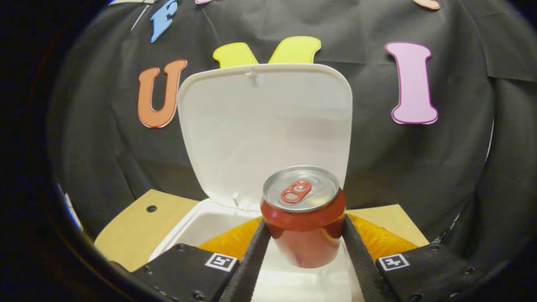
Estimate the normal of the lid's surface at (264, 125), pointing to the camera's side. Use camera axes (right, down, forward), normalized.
x=-0.19, y=0.41, z=-0.89
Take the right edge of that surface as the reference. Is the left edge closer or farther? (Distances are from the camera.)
farther
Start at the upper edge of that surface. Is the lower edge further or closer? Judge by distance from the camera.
further
